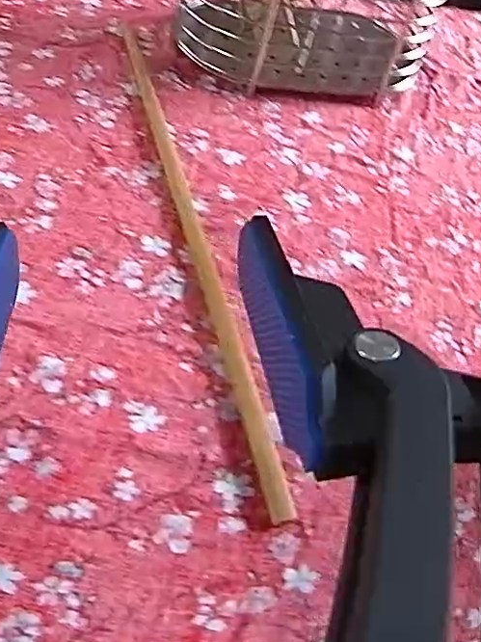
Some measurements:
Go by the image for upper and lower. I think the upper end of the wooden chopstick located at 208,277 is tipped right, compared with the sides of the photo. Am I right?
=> no
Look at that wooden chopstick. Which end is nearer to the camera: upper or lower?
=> lower
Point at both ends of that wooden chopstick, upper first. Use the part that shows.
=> 126,27 and 287,522
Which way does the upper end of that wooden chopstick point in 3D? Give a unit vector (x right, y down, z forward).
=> [-0.29, -0.84, 0.45]
